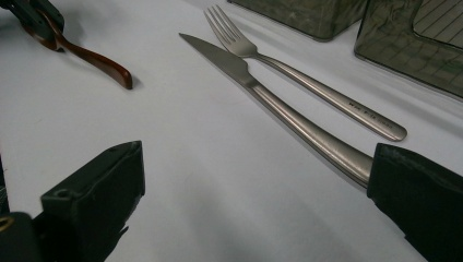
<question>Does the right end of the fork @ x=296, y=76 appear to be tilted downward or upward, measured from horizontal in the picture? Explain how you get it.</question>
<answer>Ends: right x=403, y=138; left x=200, y=20
Result: down</answer>
